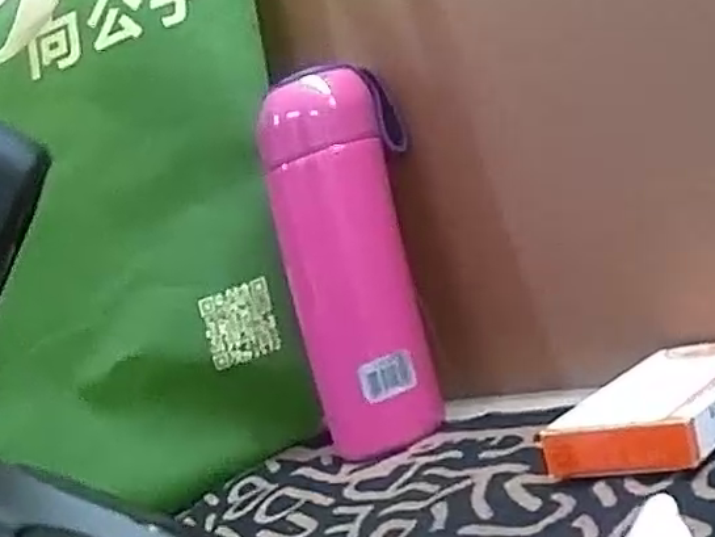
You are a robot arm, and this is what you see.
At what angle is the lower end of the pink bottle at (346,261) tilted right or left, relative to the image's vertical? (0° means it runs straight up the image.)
11° right

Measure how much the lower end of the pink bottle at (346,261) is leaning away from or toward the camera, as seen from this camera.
2° toward

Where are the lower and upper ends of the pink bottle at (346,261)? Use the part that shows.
(392,453) and (315,68)

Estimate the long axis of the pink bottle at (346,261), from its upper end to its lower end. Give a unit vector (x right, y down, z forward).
(0.25, 0.97, -0.02)

